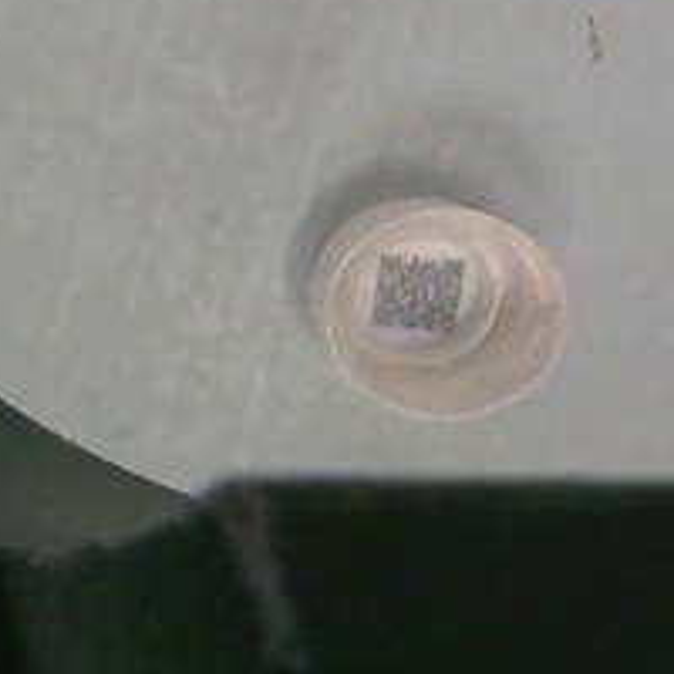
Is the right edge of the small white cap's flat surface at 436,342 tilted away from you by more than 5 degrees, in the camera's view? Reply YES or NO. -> YES
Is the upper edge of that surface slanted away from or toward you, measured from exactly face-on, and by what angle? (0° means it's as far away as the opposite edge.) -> 12 degrees toward.
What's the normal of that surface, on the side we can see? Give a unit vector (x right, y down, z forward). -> (0.19, 0.20, -0.96)
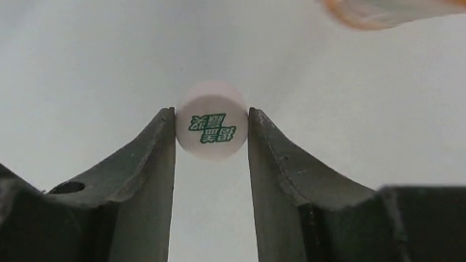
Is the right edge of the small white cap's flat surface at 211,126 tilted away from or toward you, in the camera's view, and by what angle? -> 6 degrees away.
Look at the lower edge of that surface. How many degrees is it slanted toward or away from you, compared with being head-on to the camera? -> 28 degrees away.
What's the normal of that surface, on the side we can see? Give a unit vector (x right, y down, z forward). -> (0.14, 0.47, -0.87)
